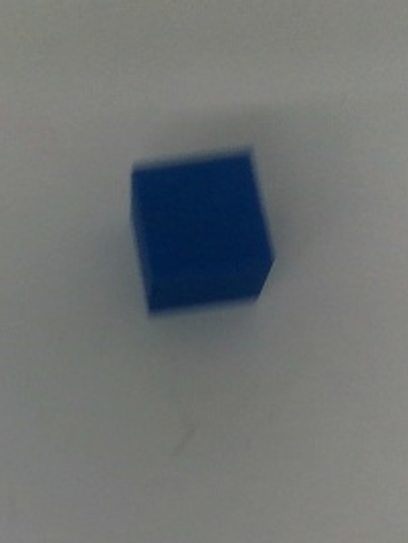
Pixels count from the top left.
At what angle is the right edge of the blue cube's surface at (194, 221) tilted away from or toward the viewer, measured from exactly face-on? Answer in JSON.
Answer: {"direction": "away", "degrees": 4}
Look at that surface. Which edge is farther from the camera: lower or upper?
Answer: the upper edge
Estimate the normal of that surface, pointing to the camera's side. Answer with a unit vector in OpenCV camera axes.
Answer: [0.07, -0.39, -0.92]
